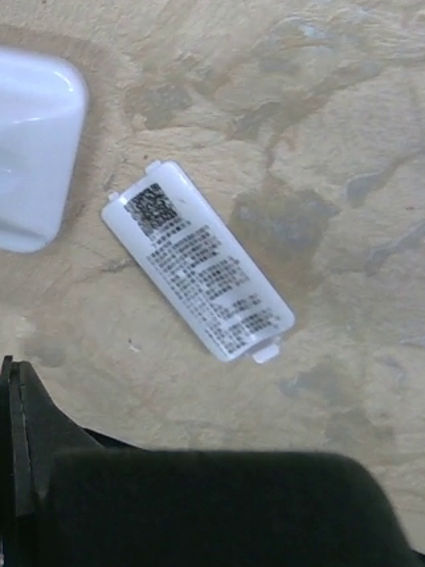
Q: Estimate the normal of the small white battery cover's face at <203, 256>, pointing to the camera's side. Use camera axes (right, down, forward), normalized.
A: x=-0.02, y=0.42, z=-0.91
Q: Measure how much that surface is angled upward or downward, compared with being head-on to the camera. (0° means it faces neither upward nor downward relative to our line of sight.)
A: Down by 22°.
